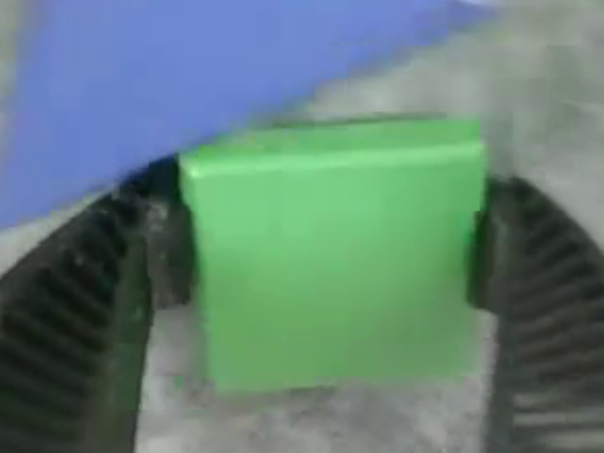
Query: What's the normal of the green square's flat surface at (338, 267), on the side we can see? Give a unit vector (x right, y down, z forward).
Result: [0.06, 0.63, -0.78]
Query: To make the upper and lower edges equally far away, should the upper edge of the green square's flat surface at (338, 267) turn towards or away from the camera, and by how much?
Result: turn it away from the camera by 41°
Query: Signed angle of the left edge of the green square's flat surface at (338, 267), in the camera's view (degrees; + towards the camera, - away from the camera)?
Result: 7
